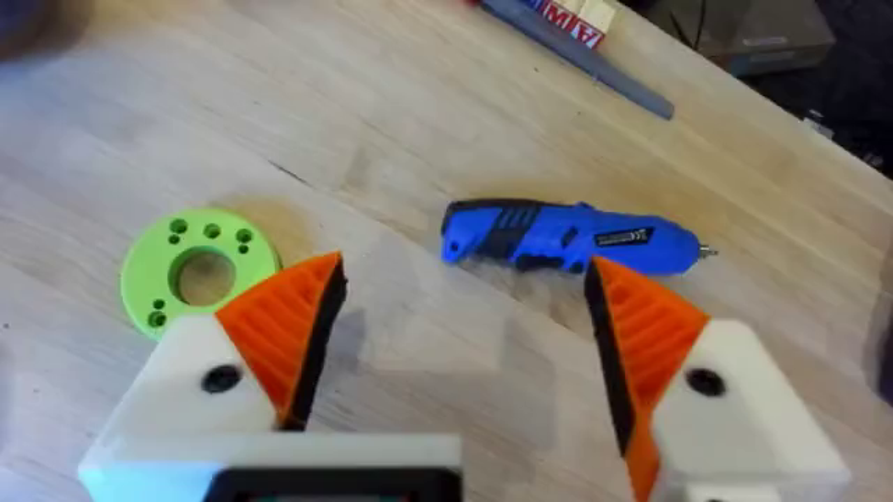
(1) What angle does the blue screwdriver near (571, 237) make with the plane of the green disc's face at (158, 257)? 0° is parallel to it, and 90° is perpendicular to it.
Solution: 5 deg.
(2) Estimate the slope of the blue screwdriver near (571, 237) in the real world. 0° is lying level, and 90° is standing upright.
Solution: 5 deg.
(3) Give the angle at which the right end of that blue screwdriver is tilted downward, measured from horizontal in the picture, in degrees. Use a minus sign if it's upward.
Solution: 4
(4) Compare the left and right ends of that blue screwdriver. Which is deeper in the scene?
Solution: The right end.
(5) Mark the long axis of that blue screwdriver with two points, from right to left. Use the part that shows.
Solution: (716, 248) and (441, 228)
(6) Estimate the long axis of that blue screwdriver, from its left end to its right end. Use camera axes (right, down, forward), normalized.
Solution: x=0.98, y=0.06, z=0.16
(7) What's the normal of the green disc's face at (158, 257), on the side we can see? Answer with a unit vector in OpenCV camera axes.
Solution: x=0.25, y=-0.24, z=-0.94
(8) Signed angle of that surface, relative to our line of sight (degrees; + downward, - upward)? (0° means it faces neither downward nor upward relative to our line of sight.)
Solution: -14
